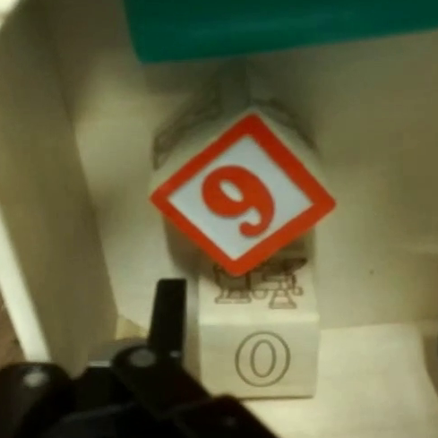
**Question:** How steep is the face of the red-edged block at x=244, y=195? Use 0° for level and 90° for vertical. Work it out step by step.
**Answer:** Normal (right, down, forward): (0.02, 0.52, -0.85)
Up: (0.04, 0.55, -0.84)
Result: 2 degrees.

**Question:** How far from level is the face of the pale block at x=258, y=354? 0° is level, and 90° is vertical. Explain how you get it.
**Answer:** Normal (right, down, forward): (0.03, 0.54, -0.84)
Up: (0.04, 0.55, -0.84)
Result: 1 degree.

